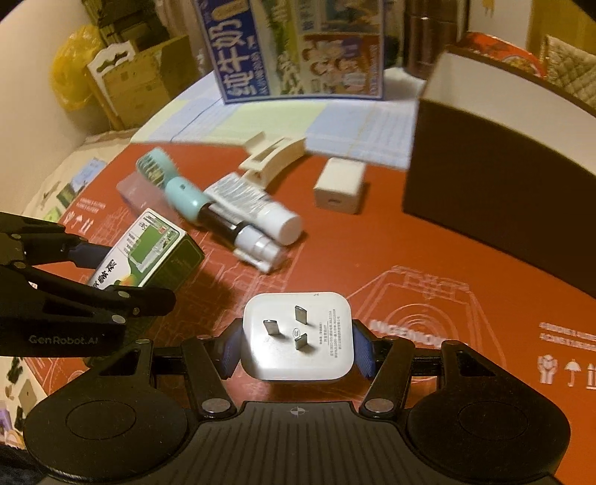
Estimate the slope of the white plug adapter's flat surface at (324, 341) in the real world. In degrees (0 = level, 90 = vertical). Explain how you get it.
Normal (right, down, forward): [-0.04, -0.60, -0.80]
Up: [-0.13, -0.59, -0.80]
Result: 5°.

